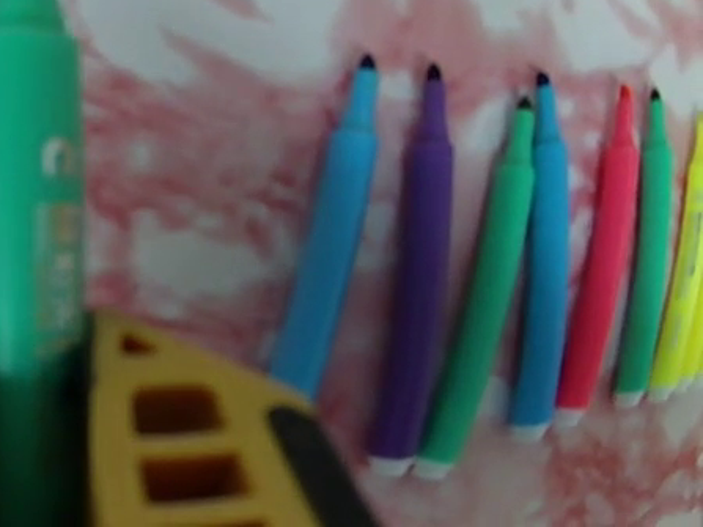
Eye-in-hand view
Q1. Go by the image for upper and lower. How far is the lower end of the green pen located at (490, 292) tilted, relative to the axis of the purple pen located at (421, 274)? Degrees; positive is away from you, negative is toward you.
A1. -7

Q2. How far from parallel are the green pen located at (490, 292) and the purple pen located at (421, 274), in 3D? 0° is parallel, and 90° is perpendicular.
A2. 12°

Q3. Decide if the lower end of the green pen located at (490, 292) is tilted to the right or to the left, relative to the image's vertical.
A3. left

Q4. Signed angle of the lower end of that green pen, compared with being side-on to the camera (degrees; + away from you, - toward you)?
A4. -8

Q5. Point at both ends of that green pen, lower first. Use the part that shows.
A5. (426, 478) and (524, 98)

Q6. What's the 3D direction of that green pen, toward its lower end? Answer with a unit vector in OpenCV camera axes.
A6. x=-0.25, y=0.96, z=-0.14

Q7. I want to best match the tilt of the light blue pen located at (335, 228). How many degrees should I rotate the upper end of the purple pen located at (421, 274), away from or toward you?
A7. turn it away from me by 5°

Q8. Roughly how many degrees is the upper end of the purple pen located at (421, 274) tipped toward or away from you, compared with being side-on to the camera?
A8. away by 2°

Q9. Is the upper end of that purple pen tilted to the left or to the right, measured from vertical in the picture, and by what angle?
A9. right by 6°

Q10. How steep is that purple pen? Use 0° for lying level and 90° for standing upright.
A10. 0°

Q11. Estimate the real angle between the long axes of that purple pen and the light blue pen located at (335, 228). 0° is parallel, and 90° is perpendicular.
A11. 9°

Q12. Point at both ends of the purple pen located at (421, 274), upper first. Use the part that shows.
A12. (429, 65) and (385, 475)

